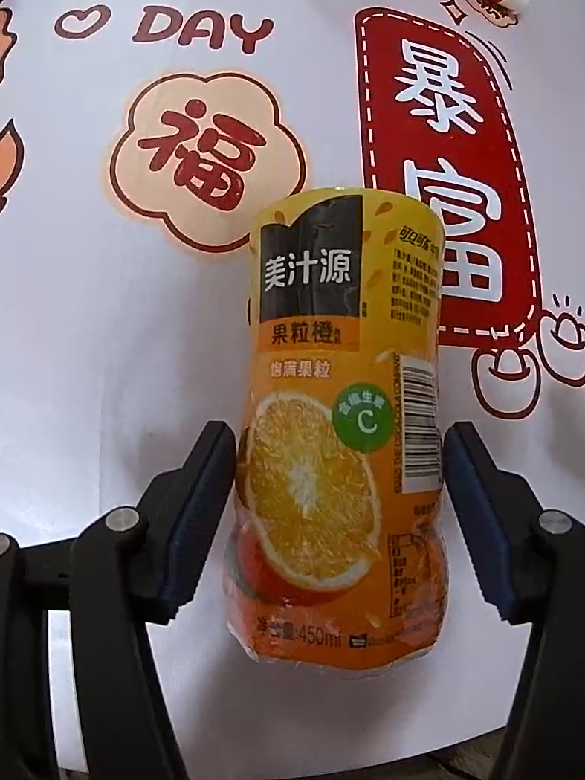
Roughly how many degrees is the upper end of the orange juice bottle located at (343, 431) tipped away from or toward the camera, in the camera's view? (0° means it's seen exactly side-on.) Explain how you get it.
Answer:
Ends: upper (344, 189); lower (340, 669)
Axis, lower to upper (right, down, forward): (0.03, -0.99, 0.15)
Result: Away by 4 degrees.
